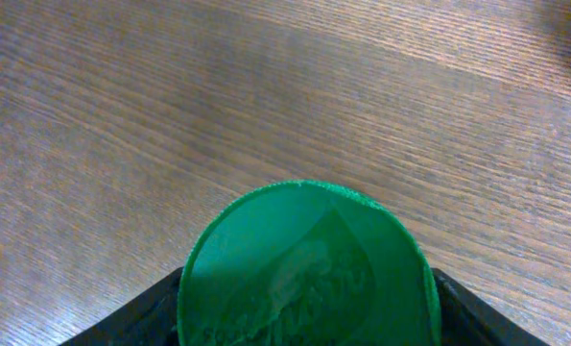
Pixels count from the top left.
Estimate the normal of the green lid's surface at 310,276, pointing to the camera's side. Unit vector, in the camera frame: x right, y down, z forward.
(-0.11, -0.25, -0.96)
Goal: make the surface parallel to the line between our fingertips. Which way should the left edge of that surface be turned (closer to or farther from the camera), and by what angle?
Turn it 3° closer to the camera.
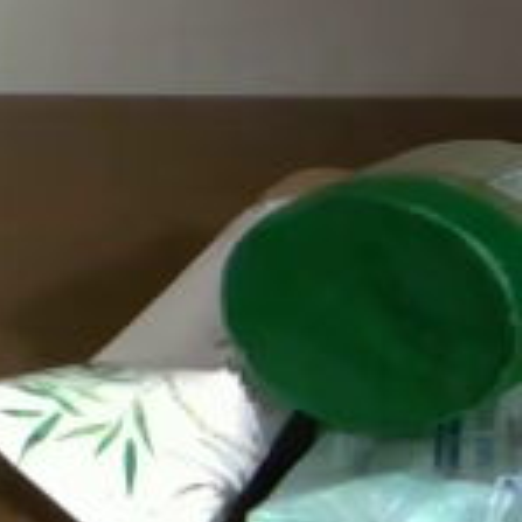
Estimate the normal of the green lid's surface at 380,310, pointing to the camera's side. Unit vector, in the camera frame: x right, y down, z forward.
(-0.49, 0.20, -0.85)
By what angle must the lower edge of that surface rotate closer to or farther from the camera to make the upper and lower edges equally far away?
Turn it 14° closer to the camera.
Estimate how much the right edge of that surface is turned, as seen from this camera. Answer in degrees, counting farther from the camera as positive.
-27
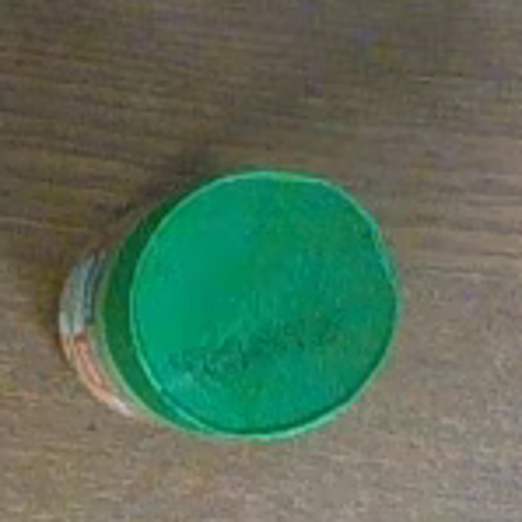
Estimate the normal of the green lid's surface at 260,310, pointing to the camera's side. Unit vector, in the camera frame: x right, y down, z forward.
(0.35, -0.05, -0.94)
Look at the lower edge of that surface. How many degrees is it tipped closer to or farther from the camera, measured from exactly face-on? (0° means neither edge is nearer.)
1° closer to the camera.
